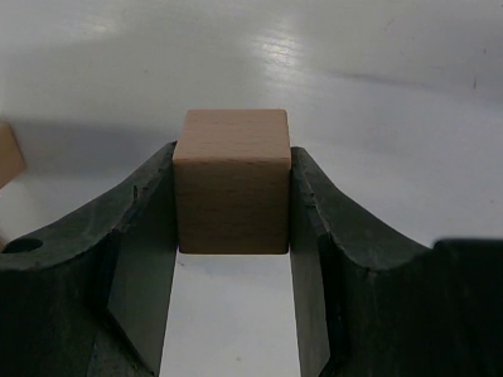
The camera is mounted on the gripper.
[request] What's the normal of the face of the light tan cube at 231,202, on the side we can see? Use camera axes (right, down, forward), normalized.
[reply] x=-0.04, y=0.57, z=-0.82
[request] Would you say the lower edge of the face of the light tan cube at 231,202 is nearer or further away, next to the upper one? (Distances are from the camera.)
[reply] Further away
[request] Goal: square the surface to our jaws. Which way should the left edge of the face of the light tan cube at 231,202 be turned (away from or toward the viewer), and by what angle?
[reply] Turn it 1° toward the viewer
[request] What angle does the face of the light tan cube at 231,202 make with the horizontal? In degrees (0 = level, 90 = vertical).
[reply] 16°
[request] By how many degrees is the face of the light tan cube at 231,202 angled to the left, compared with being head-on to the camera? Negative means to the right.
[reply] 5
